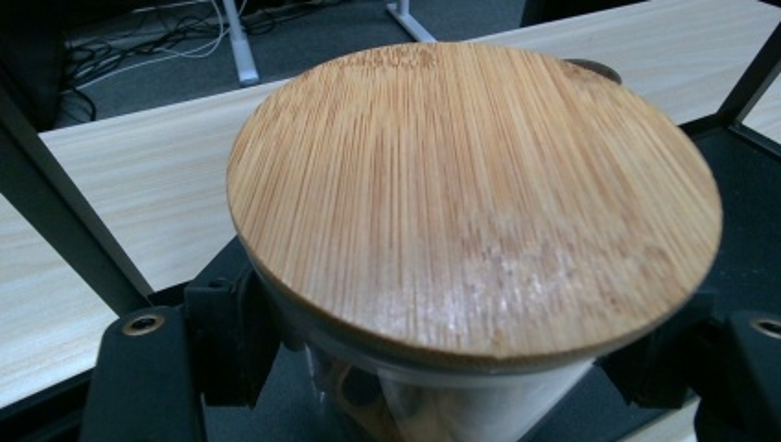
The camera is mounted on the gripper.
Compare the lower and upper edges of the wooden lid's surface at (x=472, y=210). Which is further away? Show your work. Normal (right, down, forward): [-0.03, -0.64, -0.76]
Result: Upper
